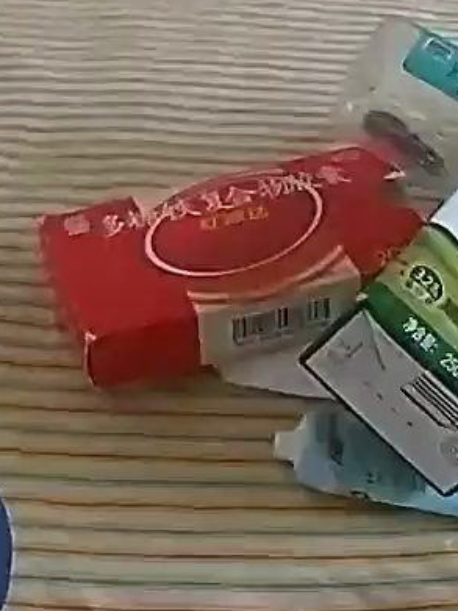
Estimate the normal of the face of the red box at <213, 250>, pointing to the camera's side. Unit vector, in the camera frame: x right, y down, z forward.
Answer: (-0.02, -0.75, -0.66)
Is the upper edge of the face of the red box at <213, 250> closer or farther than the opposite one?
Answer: farther
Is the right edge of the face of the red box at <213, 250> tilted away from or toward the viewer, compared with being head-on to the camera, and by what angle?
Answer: 2° toward the viewer
